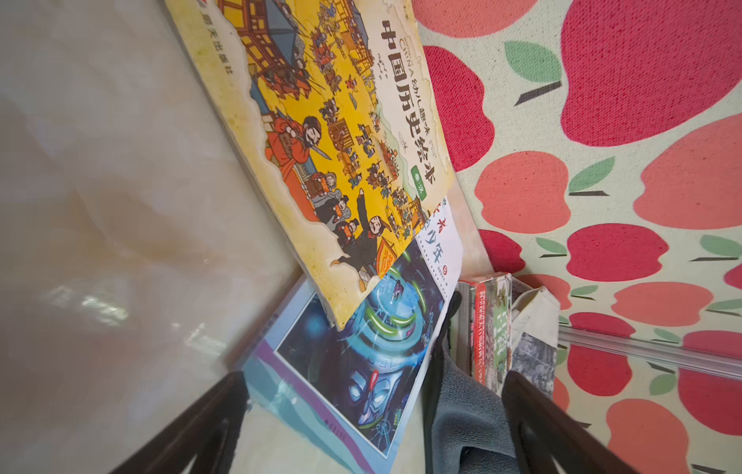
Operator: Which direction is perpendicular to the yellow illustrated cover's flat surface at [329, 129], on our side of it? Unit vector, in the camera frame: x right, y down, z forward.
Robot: [0.75, -0.06, -0.66]
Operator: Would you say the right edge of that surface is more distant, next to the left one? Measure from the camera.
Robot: Yes
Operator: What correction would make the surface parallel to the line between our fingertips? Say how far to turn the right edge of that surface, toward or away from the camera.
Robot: Turn it toward the camera by 50°
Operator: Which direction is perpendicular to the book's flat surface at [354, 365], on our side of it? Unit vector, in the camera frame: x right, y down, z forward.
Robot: [0.78, 0.02, -0.62]
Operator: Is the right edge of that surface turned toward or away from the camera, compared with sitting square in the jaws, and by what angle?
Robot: Away by 52°
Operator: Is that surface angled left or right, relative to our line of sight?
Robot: Right
